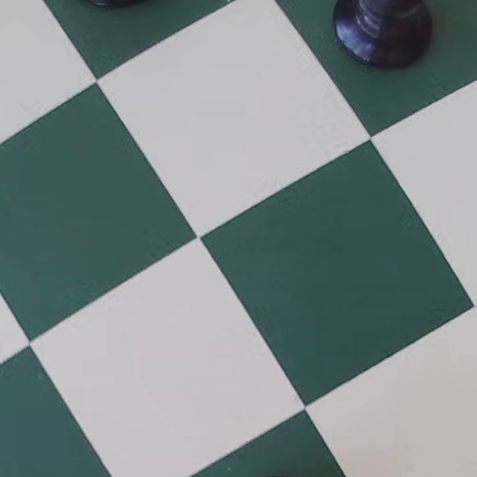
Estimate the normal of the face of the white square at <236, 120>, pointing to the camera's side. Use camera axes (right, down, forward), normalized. x=-0.02, y=-0.05, z=-1.00
